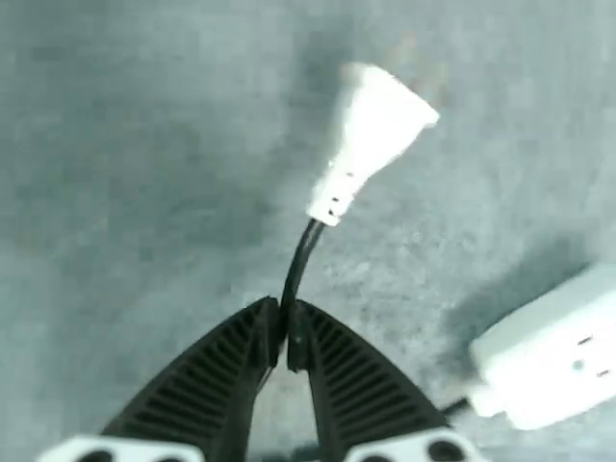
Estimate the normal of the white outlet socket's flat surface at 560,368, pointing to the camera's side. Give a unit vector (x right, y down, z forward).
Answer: x=-0.12, y=0.29, z=-0.95
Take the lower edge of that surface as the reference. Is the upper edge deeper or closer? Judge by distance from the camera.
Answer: closer
